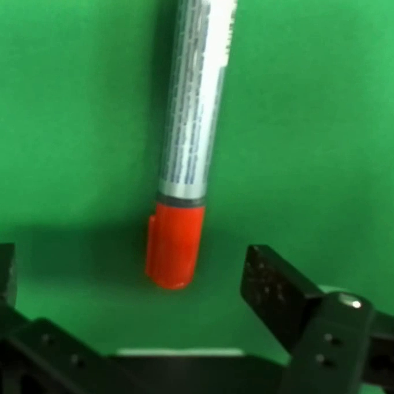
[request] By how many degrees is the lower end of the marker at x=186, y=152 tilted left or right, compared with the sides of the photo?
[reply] Left by 8°
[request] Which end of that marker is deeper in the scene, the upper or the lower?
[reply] Lower
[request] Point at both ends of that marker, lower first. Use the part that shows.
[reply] x=168, y=288 and x=207, y=0
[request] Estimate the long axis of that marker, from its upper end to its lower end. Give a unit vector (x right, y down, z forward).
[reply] (-0.13, 0.95, 0.30)
